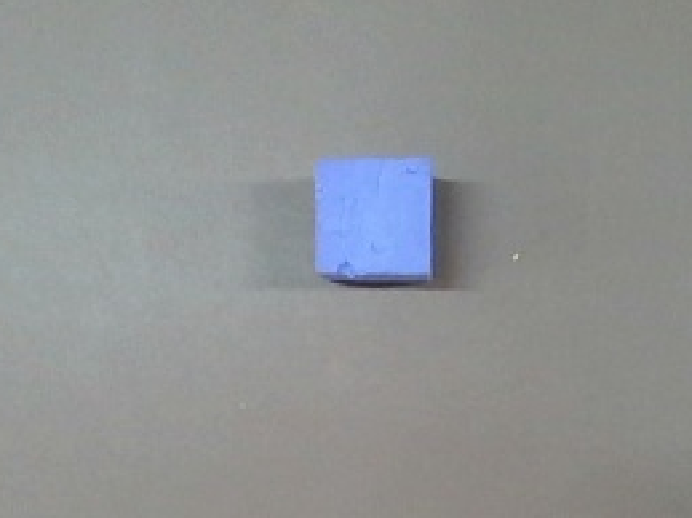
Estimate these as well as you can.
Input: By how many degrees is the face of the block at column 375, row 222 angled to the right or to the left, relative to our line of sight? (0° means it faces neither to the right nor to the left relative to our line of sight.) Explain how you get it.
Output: Normal (right, down, forward): [-0.09, -0.08, -0.99]
Result: 4 degrees to the left
